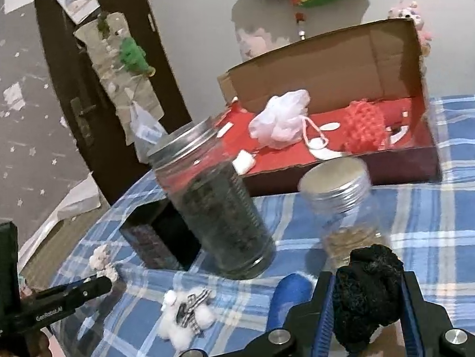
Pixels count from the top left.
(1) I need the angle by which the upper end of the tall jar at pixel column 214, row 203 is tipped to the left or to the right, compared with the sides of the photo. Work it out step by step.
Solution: Ends: upper column 173, row 130; lower column 261, row 272
Result: To the left by 32 degrees.
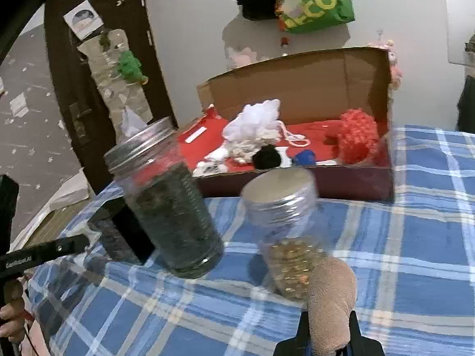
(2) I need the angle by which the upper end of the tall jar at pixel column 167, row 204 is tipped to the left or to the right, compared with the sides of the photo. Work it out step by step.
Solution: Ends: upper column 135, row 133; lower column 207, row 272
Result: To the left by 27 degrees.
